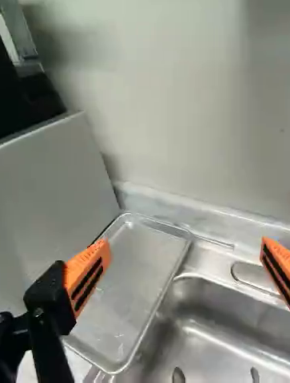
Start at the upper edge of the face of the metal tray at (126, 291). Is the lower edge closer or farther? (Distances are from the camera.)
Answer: Closer.
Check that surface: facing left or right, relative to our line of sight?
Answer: Left.
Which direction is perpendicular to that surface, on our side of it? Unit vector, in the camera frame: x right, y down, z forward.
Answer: (-0.17, -0.79, -0.58)
